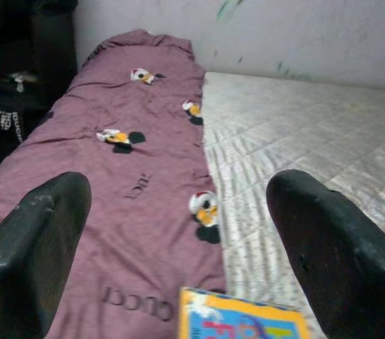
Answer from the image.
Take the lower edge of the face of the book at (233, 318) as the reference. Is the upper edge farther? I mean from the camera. yes
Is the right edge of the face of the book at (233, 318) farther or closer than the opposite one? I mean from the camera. farther
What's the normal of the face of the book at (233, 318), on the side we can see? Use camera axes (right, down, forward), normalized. (0.30, -0.72, -0.62)
